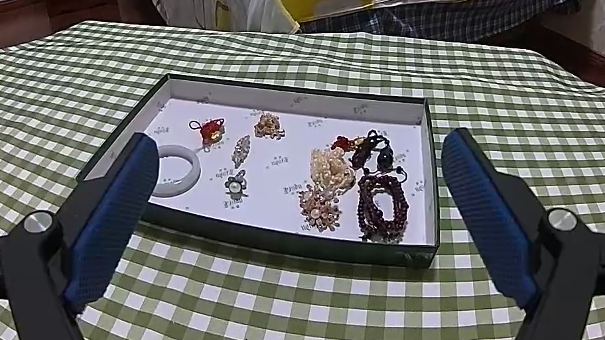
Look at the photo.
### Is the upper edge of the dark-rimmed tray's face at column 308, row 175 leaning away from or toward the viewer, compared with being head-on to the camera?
away

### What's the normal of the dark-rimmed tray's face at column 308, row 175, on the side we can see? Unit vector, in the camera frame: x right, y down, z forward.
(-0.01, -0.71, -0.71)

